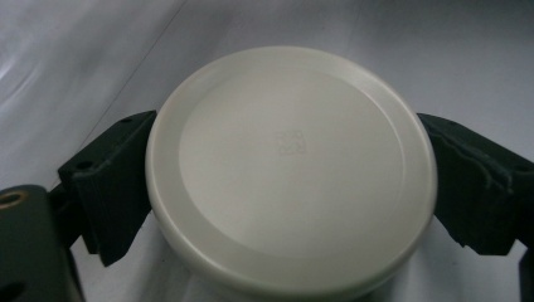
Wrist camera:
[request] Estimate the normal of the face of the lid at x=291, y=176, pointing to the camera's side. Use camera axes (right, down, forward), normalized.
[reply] [0.01, -0.45, -0.89]
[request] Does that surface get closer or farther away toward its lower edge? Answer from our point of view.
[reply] Closer.
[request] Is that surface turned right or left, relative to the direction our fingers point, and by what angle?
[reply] 1° right.
